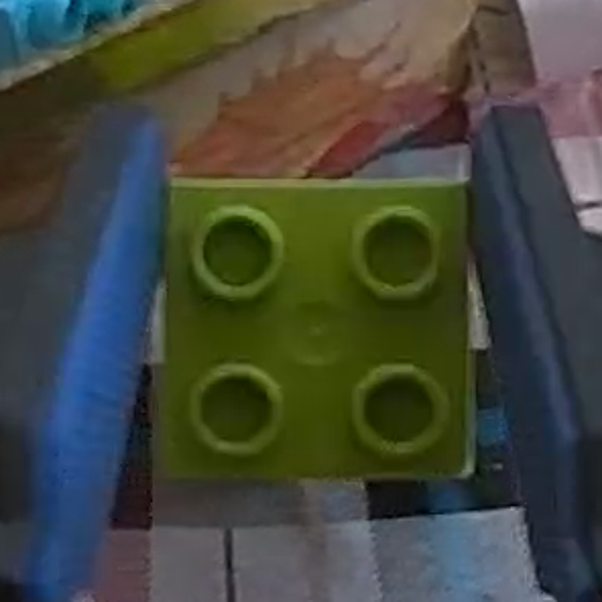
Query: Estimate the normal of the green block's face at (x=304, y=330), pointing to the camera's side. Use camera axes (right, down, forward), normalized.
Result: [-0.08, 0.13, -0.99]
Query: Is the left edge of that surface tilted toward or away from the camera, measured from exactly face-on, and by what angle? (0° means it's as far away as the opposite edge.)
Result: 5 deg away from the camera
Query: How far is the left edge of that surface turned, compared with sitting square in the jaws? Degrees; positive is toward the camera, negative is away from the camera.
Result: -5
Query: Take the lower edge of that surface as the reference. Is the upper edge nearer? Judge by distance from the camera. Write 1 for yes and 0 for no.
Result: 1
